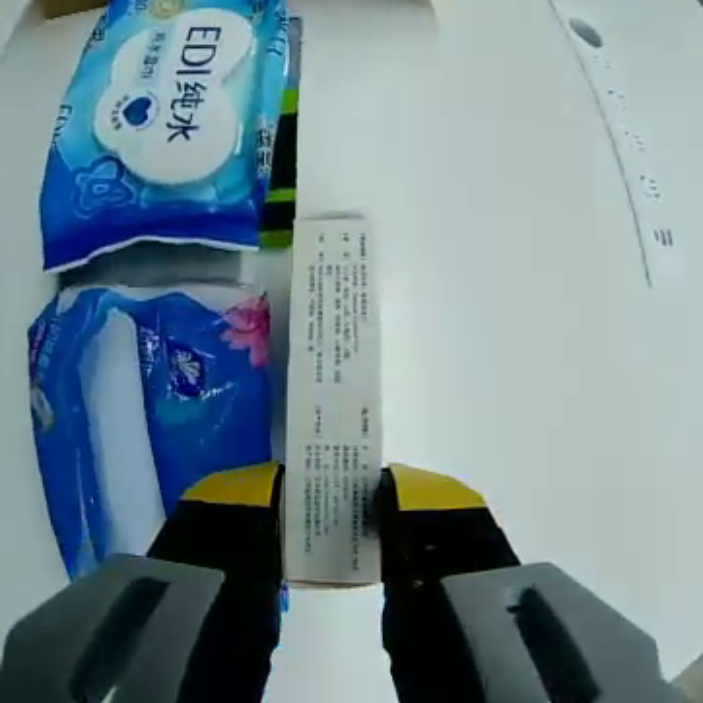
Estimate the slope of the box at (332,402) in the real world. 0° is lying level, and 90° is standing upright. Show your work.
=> Ends: lower (328,585); upper (335,218)
Axis, upper to lower (right, down, forward): (0.00, 0.97, -0.23)
Up: (0.20, -0.06, -0.98)
Result: 9°
